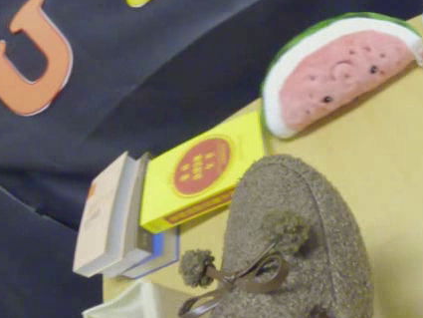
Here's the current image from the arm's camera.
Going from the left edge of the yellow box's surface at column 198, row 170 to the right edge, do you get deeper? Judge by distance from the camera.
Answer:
nope
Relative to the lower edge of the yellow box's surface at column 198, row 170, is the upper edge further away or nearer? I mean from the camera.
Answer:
further away
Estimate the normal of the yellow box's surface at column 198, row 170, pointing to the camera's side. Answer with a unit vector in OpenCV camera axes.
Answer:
[-0.51, -0.57, -0.64]
